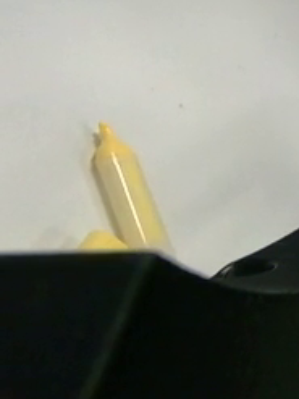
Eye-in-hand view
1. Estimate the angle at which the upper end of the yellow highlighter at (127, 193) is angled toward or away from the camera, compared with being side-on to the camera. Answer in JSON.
{"direction": "away", "degrees": 21}
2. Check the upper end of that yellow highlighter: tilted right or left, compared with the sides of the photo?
Left
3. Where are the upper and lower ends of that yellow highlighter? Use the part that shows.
(98, 124) and (154, 261)
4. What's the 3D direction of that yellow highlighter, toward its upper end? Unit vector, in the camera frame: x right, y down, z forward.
x=-0.35, y=-0.87, z=0.33
